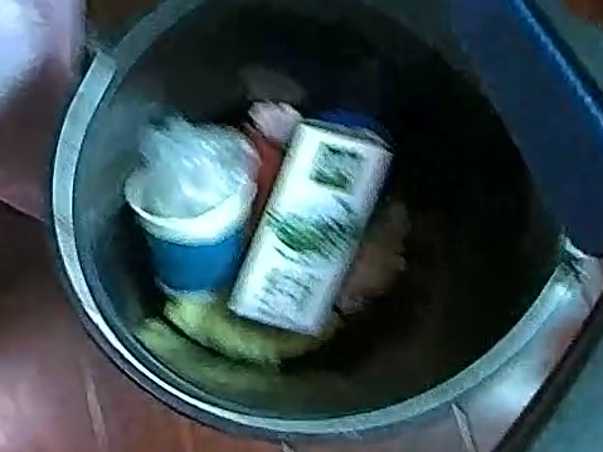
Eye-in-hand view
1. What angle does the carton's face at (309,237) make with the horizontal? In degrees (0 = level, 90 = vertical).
22°
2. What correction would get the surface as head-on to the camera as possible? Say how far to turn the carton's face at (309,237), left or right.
turn it 1° right
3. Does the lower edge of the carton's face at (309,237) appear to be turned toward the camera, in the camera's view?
no
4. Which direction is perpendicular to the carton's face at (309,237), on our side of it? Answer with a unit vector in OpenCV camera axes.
(-0.03, 0.22, -0.98)
